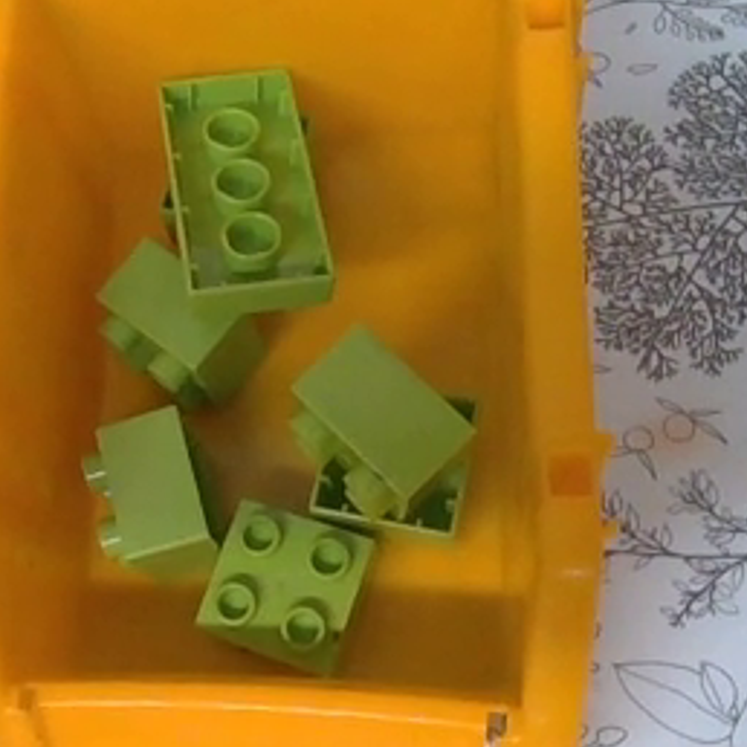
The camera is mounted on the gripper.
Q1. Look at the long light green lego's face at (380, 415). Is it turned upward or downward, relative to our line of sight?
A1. Up.

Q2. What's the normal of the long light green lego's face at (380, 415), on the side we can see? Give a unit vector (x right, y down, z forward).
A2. x=0.02, y=-0.30, z=-0.95

